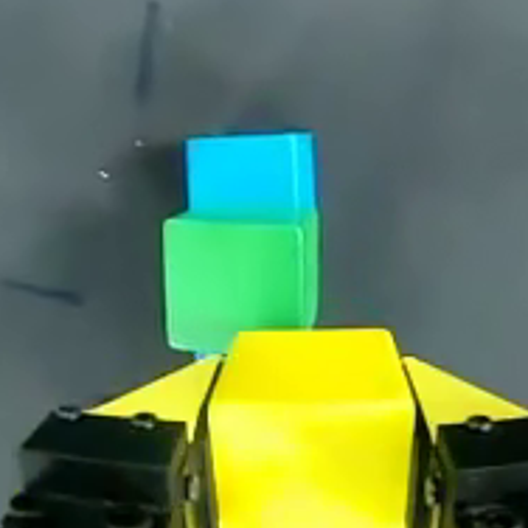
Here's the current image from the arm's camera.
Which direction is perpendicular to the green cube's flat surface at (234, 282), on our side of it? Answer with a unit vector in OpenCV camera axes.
[-0.15, 0.19, -0.97]
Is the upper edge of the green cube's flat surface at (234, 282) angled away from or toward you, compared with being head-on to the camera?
Toward.
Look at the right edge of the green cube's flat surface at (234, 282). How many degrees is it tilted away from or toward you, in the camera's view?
12° toward.
